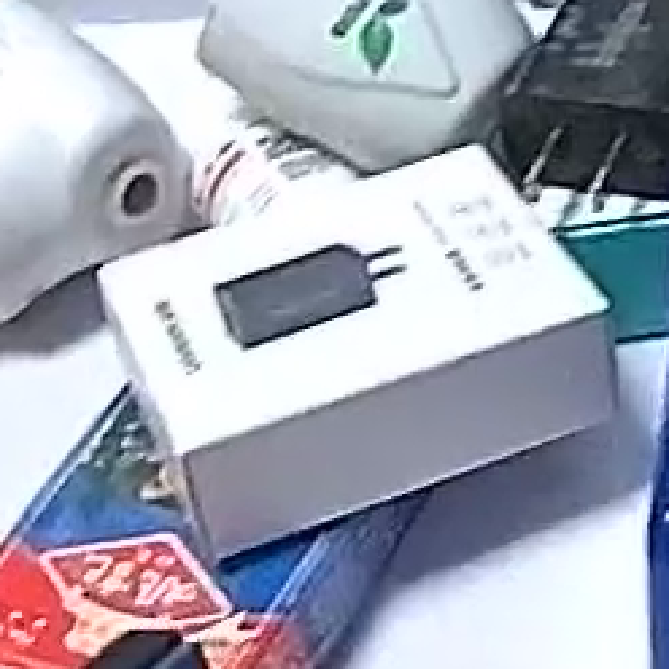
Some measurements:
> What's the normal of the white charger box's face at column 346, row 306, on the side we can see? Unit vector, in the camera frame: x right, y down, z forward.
x=-0.19, y=-0.76, z=-0.62
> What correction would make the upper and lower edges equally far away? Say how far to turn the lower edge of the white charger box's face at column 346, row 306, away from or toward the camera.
turn it away from the camera by 51°
